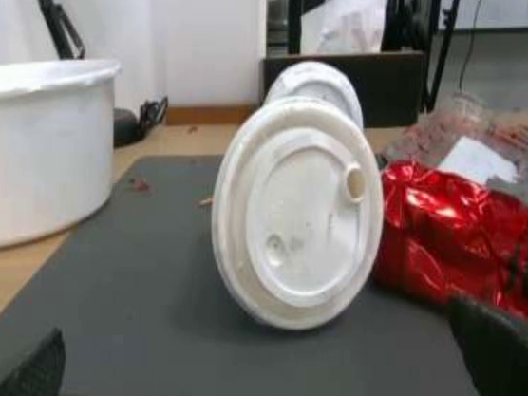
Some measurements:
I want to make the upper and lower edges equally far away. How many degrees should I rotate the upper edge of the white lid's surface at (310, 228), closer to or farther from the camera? Turn it 7 degrees farther from the camera.
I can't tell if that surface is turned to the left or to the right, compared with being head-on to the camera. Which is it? Right.
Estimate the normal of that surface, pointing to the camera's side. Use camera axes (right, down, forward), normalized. (0.25, 0.07, -0.97)
